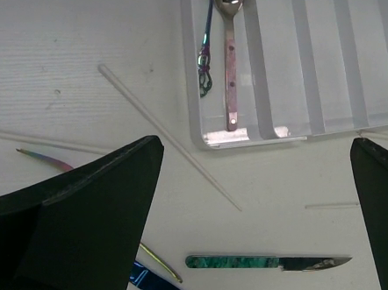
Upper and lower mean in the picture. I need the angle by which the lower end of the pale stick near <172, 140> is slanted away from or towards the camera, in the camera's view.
7° away from the camera.
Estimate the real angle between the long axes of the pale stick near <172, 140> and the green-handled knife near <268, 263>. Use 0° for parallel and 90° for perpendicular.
35°.
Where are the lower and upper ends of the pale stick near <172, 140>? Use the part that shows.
<241, 210> and <99, 65>
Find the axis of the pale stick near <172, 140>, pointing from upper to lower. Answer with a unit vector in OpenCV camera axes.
x=0.68, y=0.71, z=0.17
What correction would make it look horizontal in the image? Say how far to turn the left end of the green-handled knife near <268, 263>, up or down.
Turn it 1° down.
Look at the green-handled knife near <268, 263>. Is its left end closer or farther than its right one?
Closer.
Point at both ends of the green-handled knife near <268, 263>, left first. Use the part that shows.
<185, 260> and <351, 264>
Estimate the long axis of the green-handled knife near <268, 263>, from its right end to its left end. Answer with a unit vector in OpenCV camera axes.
x=-0.94, y=-0.19, z=-0.29
